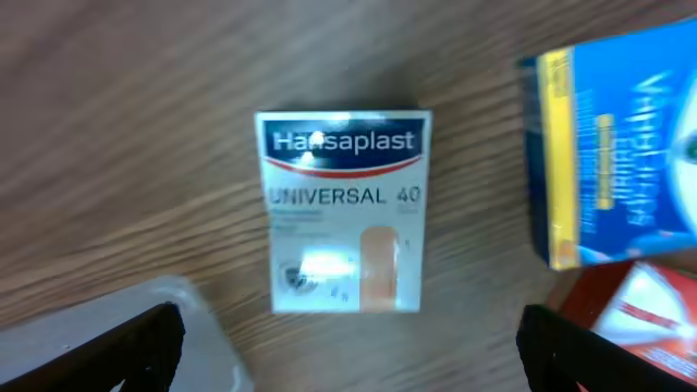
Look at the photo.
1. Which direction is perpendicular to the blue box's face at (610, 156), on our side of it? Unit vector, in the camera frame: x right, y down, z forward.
x=-0.07, y=0.33, z=-0.94
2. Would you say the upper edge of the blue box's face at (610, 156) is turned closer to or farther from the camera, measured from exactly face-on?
closer to the camera
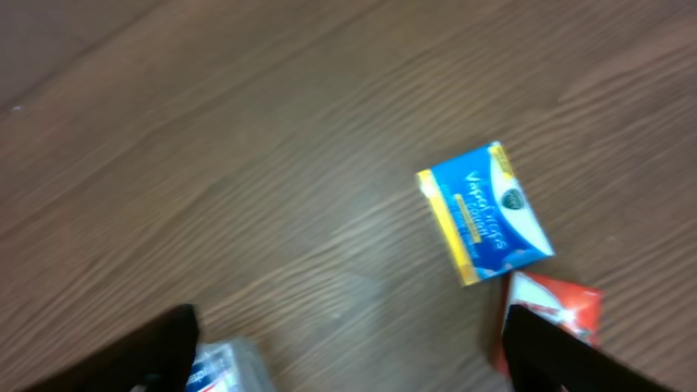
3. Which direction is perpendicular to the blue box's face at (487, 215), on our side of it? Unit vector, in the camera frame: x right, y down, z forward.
x=-0.16, y=-0.15, z=-0.98
